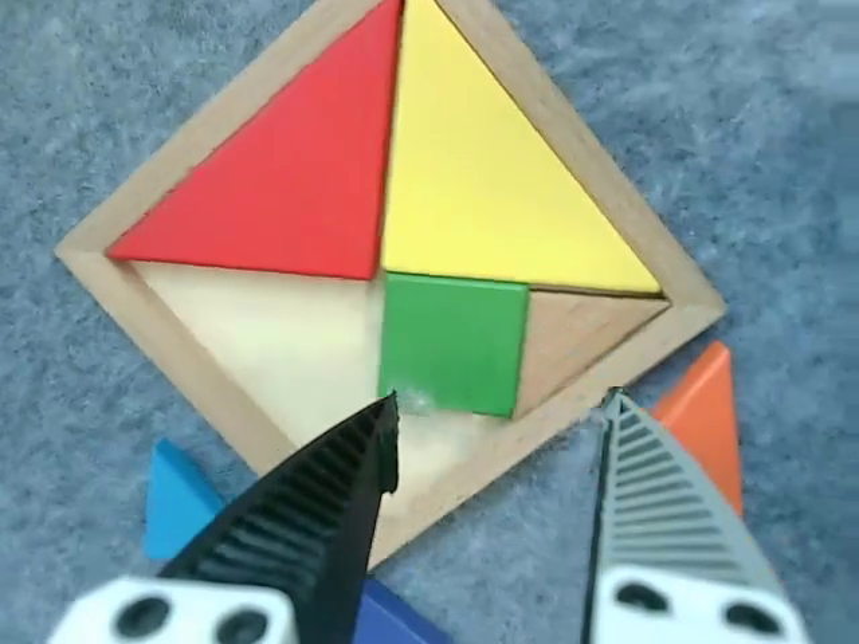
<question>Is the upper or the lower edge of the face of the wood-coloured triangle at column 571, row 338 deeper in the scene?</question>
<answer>lower</answer>
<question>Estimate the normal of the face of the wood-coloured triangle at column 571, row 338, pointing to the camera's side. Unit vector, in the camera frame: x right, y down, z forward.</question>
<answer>x=-0.07, y=0.24, z=-0.97</answer>
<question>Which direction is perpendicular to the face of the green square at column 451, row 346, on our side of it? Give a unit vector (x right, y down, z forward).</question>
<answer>x=-0.07, y=0.18, z=-0.98</answer>
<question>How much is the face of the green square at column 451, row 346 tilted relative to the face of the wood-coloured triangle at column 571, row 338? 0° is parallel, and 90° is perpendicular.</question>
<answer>4°</answer>
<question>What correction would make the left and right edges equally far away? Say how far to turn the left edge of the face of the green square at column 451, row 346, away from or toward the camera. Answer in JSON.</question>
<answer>{"turn": "toward", "degrees": 2}</answer>
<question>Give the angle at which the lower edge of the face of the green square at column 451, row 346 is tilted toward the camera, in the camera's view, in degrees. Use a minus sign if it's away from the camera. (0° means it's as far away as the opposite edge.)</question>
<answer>-13</answer>
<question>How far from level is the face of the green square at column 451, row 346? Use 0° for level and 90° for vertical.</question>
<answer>1°</answer>
